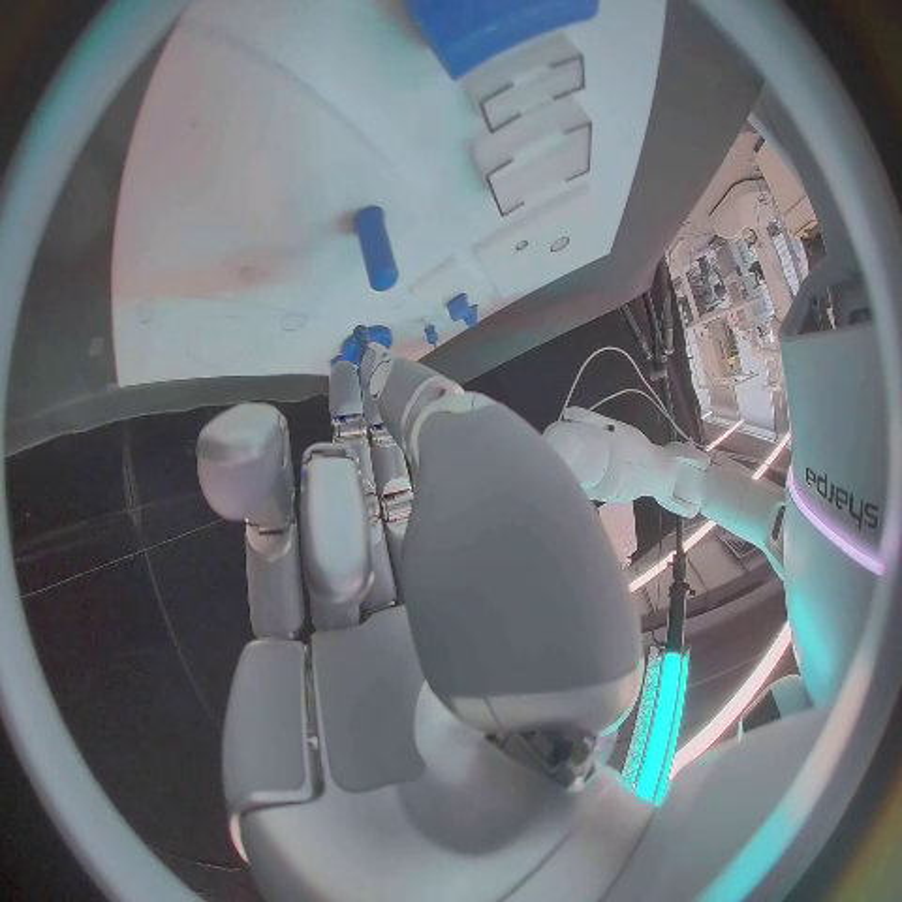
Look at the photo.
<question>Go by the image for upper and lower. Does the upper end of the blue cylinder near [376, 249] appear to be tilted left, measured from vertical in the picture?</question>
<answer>yes</answer>
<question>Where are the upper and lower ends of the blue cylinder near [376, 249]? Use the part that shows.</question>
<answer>[365, 208] and [387, 289]</answer>
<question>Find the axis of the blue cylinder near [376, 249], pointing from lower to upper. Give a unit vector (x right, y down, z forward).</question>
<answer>[-0.33, -0.94, 0.02]</answer>
